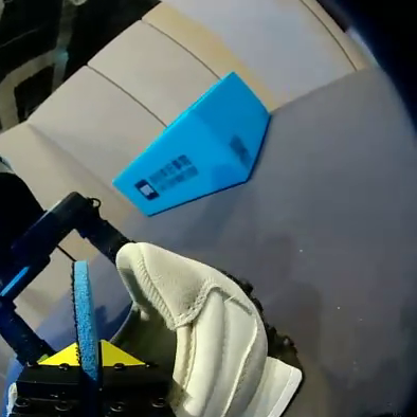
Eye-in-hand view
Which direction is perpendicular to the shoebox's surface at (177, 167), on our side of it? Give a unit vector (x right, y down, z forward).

[-0.43, 0.66, -0.61]

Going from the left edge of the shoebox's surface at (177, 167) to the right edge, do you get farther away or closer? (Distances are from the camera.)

closer

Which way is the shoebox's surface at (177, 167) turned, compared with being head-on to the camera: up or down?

down

